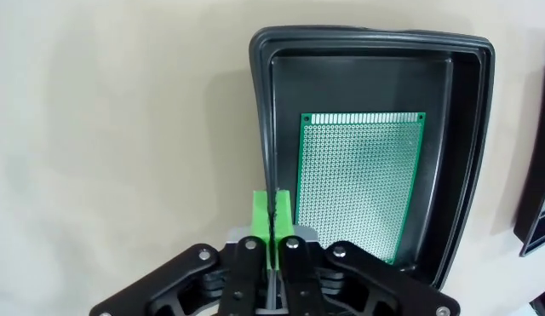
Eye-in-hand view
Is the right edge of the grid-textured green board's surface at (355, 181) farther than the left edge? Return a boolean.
true

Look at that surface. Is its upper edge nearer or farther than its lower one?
nearer

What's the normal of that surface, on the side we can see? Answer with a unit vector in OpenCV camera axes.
x=0.12, y=0.38, z=-0.92

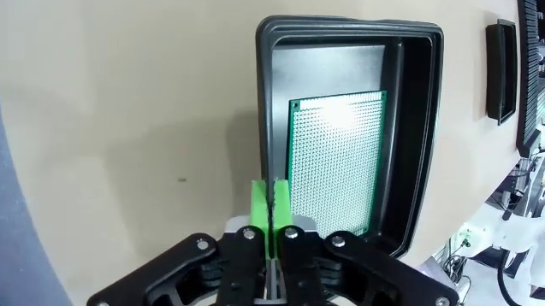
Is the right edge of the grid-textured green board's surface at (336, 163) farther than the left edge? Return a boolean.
true

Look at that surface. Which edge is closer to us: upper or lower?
upper

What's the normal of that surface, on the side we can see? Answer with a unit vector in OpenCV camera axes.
x=0.44, y=0.39, z=-0.81

